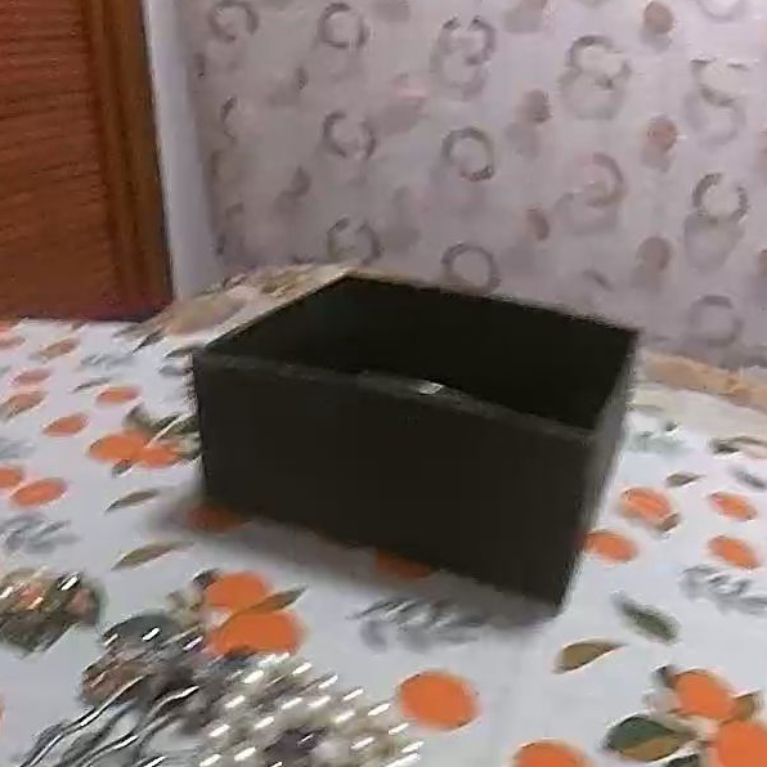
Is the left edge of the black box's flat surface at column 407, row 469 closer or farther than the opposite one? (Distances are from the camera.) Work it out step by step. Normal (right, down, forward): x=-0.38, y=0.34, z=-0.86
Result: farther
